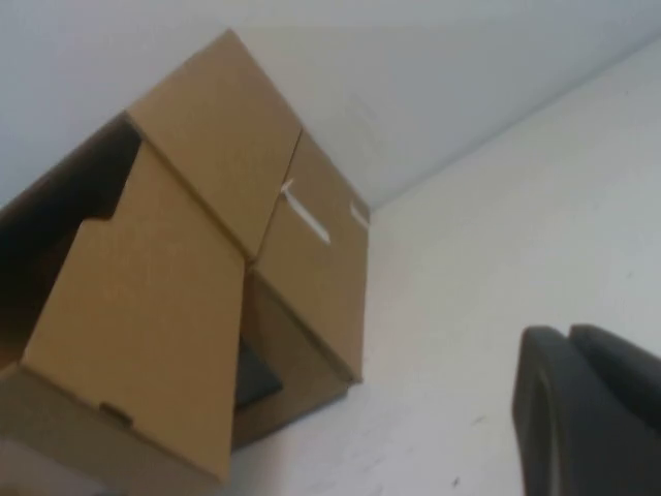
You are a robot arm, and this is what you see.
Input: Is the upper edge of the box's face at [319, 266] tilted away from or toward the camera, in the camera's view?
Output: Away from the camera
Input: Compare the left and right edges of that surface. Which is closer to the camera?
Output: The left edge
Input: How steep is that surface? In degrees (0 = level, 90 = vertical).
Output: 89°
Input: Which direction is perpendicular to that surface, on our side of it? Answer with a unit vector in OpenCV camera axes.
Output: x=0.80, y=-0.50, z=-0.32
